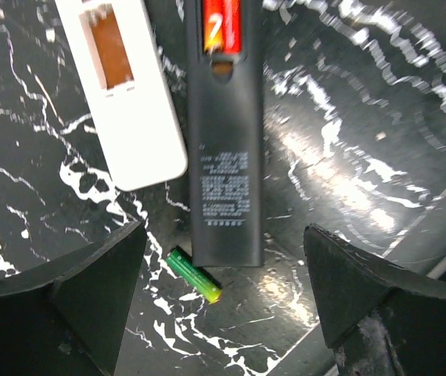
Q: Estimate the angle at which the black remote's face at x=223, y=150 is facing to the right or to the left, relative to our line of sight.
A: Left by 5 deg
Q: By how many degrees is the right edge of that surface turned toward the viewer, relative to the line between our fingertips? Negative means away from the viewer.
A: 5
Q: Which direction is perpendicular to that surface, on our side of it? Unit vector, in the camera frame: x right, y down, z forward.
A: x=-0.09, y=0.15, z=-0.99
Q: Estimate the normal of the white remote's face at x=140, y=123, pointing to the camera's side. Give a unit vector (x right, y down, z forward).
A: x=-0.03, y=0.17, z=-0.99
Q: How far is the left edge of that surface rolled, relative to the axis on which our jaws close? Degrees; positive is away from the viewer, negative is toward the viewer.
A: 1
